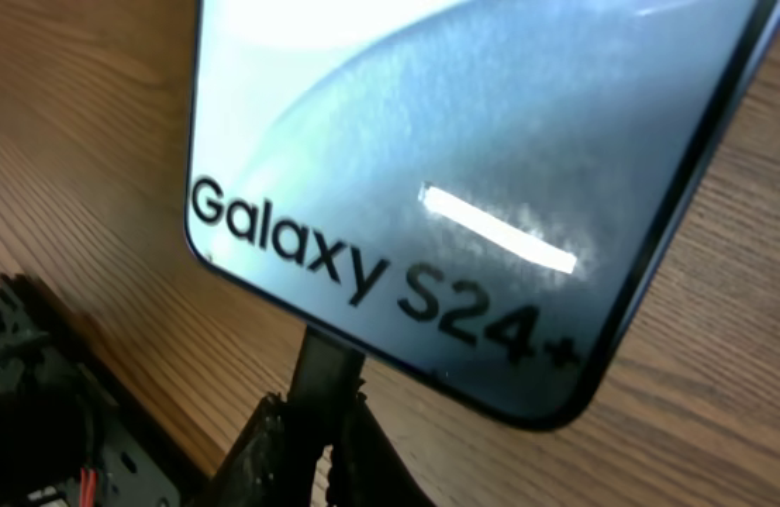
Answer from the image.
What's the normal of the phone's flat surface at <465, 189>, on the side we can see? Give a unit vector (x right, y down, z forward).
x=-0.31, y=0.20, z=-0.93
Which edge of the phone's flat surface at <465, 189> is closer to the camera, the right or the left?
The right edge.
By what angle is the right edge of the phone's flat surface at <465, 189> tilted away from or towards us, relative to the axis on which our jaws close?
26 degrees towards us.
